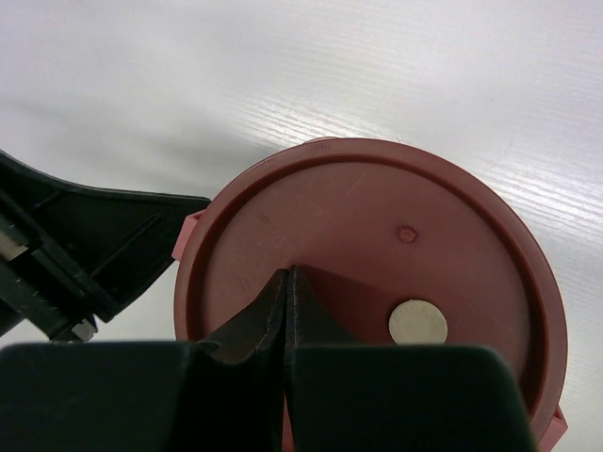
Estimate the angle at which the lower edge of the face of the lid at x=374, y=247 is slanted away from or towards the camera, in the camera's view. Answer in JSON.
{"direction": "away", "degrees": 11}
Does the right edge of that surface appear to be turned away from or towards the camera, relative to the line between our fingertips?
Towards
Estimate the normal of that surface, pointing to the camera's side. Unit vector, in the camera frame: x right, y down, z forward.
x=-0.25, y=0.14, z=-0.96
